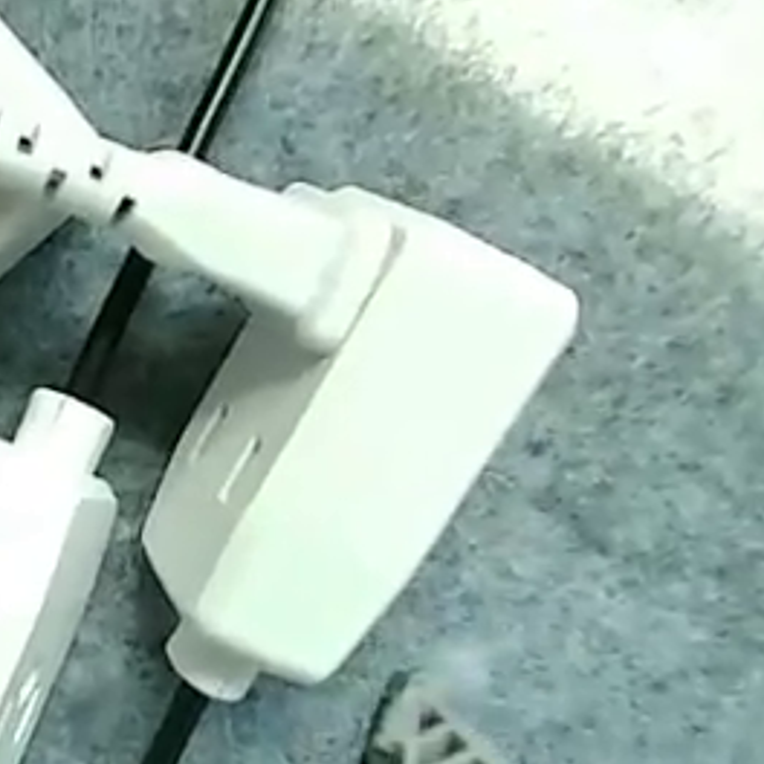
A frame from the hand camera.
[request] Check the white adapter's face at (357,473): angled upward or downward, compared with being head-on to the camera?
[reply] Down.
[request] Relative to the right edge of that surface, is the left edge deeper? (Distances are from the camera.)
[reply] No.
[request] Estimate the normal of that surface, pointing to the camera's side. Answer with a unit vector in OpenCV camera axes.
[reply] x=0.25, y=0.23, z=-0.94
